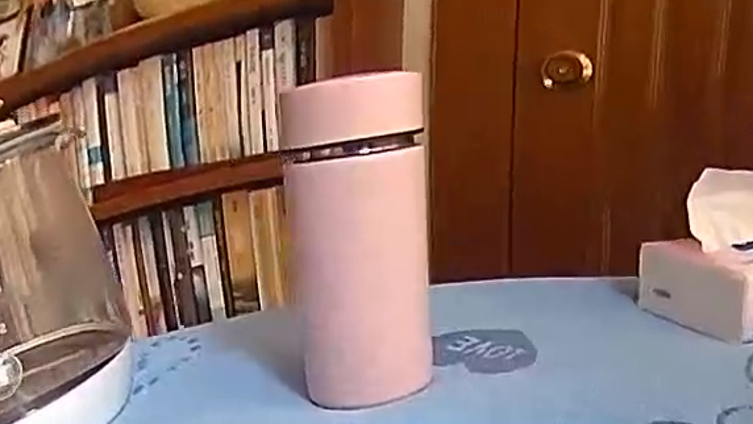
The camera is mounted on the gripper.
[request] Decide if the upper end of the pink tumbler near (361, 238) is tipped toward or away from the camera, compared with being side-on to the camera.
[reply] Toward the camera.
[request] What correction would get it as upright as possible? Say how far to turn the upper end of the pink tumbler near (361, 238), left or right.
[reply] Turn it right by 1°.
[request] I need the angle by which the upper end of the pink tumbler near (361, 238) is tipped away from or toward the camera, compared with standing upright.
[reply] Toward the camera by 1°.
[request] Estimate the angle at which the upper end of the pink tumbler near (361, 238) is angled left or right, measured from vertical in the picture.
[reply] Left by 4°.
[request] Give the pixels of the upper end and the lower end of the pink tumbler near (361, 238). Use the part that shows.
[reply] (354, 74) and (376, 404)
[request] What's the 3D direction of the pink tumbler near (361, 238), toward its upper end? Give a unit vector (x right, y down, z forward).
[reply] x=-0.10, y=-0.98, z=-0.15
